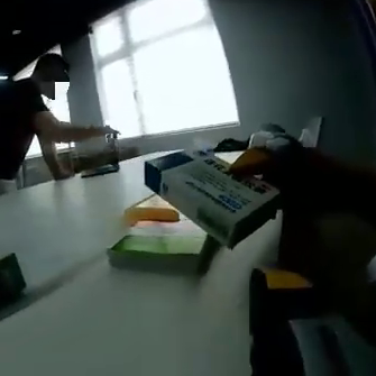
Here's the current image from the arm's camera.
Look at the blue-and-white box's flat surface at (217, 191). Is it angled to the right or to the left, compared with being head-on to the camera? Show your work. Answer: Normal (right, down, forward): (0.11, -0.82, -0.57)
Result: To the right.
